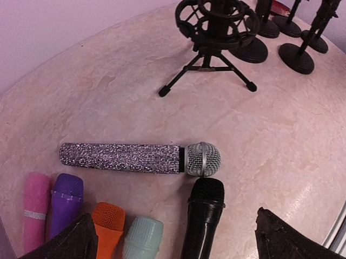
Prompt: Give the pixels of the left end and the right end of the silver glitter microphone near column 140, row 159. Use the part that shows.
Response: column 59, row 152 and column 220, row 161

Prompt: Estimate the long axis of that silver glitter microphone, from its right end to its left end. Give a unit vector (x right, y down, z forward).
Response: [-1.00, -0.03, 0.06]

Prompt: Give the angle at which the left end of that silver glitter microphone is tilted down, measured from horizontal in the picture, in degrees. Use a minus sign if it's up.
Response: -3

